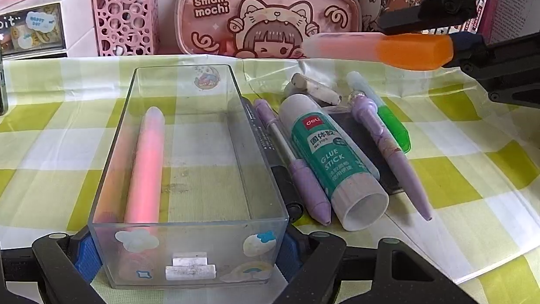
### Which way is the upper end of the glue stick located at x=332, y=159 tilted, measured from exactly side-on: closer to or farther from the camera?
Farther

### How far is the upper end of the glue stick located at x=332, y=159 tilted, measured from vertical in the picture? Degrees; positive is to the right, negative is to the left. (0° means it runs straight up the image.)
-34

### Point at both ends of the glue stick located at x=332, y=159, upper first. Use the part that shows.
x=287, y=98 and x=373, y=223

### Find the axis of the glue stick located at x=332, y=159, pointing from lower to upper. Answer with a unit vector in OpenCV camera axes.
(-0.31, -0.60, 0.73)

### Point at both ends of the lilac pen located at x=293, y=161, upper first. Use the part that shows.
x=257, y=99 and x=327, y=225

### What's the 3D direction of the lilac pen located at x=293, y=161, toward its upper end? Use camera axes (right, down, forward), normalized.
(-0.29, -0.58, 0.76)

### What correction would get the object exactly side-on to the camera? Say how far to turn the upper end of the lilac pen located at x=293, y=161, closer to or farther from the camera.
Turn it closer to the camera by 49°

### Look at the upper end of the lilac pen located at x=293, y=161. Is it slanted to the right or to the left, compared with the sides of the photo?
Left

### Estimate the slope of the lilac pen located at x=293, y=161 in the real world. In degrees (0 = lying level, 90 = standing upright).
1°

